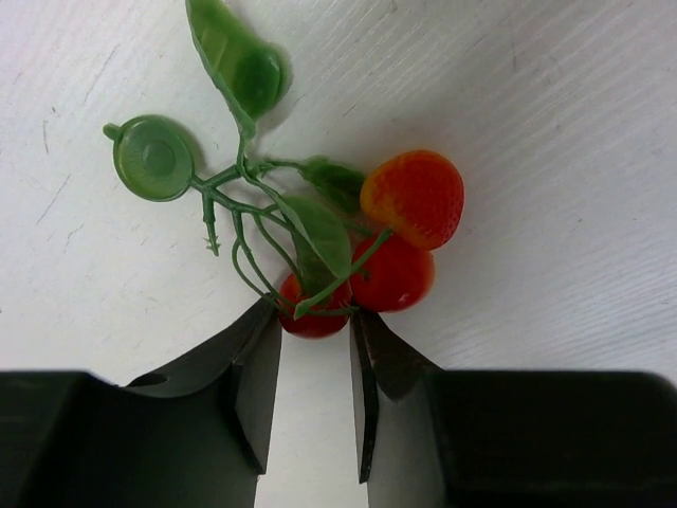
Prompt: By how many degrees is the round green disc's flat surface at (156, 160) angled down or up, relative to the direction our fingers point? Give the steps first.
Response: Normal (right, down, forward): (-0.06, 0.58, -0.82)
Fingers: (0.00, -0.77, 0.64)
Result: 15 deg up

